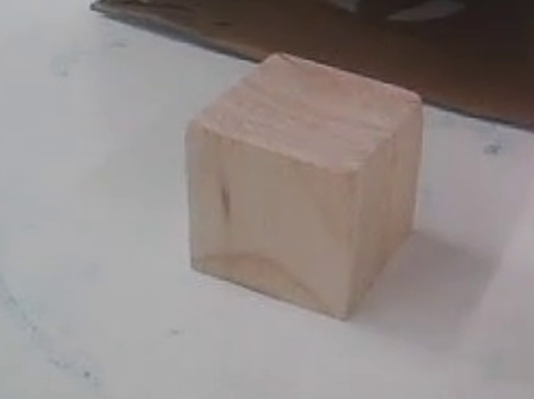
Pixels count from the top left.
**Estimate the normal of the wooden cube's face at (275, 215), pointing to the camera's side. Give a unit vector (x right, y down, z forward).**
[-0.48, 0.49, -0.73]

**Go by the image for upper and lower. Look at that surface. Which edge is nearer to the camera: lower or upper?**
The upper edge

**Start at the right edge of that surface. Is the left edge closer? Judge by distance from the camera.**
No

